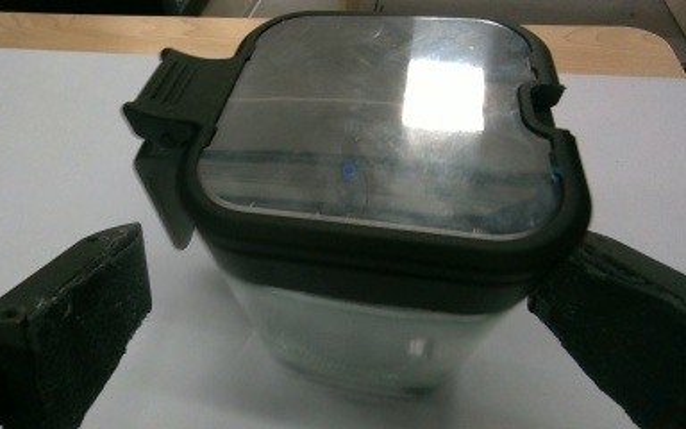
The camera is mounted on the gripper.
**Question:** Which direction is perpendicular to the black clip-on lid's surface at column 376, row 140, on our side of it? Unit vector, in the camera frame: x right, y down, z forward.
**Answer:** x=-0.03, y=-0.57, z=-0.82

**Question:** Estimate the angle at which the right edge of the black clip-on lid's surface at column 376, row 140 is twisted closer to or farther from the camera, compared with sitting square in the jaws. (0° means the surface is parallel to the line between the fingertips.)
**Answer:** 7 degrees closer

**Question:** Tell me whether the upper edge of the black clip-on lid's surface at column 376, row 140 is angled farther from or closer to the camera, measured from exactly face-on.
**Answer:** farther

